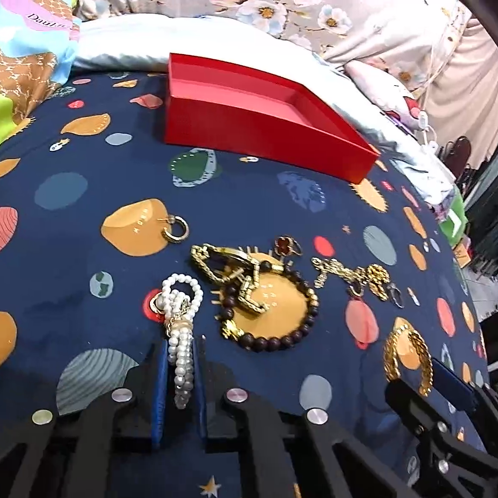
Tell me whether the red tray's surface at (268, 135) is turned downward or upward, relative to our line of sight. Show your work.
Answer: Normal (right, down, forward): [0.17, 0.82, -0.54]
Result: Down.
